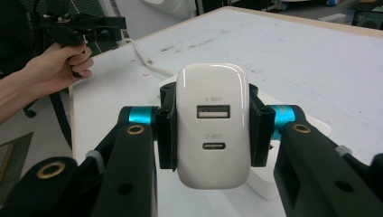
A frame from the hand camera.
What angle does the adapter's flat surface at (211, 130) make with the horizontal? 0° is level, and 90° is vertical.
49°
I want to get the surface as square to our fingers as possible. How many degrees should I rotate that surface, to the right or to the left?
Turn it 3° to the right
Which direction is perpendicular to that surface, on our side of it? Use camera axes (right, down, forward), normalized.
x=-0.05, y=-0.03, z=-1.00
